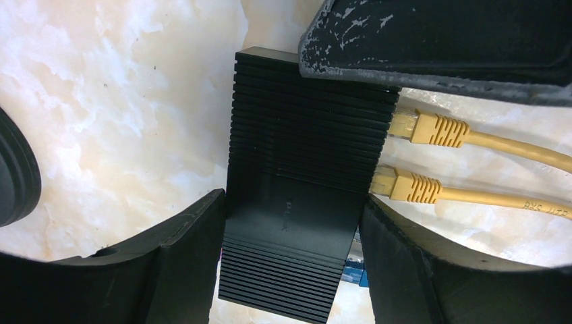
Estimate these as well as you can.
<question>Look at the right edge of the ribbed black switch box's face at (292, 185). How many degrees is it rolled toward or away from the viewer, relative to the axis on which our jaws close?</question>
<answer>toward by 9 degrees</answer>
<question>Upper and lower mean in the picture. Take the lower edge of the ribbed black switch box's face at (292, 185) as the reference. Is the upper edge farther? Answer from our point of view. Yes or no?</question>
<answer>no</answer>
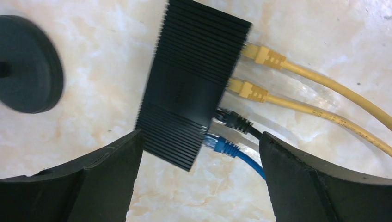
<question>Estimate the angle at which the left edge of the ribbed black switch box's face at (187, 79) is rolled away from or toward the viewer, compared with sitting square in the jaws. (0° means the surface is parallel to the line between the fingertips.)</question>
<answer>away by 14 degrees</answer>
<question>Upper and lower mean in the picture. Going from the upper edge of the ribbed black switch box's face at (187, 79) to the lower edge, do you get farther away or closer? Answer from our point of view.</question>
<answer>farther away</answer>
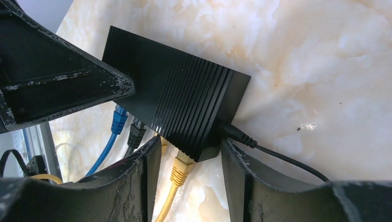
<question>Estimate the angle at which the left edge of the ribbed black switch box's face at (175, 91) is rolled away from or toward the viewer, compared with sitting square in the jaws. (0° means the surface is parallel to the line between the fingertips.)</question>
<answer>away by 34 degrees</answer>
